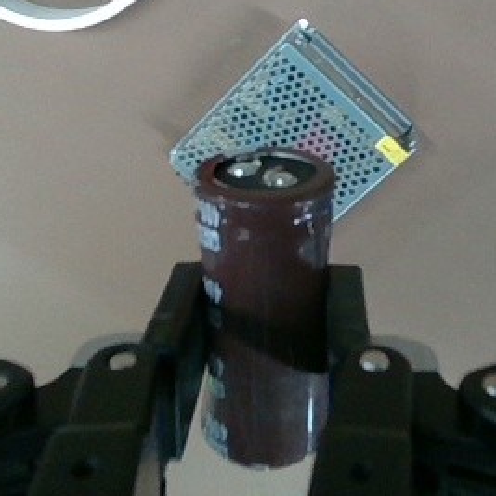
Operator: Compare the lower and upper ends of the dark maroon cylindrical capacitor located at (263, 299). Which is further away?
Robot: lower
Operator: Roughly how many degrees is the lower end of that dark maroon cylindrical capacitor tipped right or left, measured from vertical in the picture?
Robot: right by 2 degrees
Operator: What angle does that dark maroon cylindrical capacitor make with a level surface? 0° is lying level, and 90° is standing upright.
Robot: 6 degrees
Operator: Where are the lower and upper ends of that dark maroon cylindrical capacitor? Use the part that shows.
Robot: (267, 467) and (259, 149)
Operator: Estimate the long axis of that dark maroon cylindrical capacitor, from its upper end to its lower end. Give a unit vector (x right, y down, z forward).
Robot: (0.04, 0.90, 0.44)
